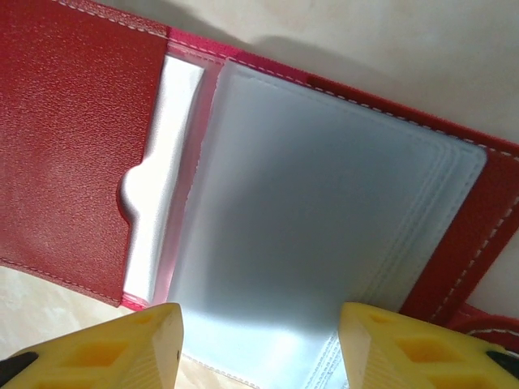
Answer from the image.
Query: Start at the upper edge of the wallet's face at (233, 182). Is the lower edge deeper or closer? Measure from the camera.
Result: deeper
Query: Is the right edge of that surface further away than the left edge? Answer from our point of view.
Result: no
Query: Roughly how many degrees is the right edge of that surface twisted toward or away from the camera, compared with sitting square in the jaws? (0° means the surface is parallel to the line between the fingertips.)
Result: toward by 19 degrees
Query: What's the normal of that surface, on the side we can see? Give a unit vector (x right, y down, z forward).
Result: x=-0.32, y=0.24, z=-0.91
